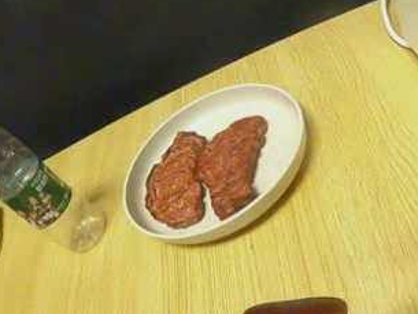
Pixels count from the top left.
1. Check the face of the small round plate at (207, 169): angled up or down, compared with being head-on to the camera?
Up
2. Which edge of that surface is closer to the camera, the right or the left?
The right edge
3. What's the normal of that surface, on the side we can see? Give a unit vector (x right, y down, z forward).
(-0.45, -0.63, -0.64)
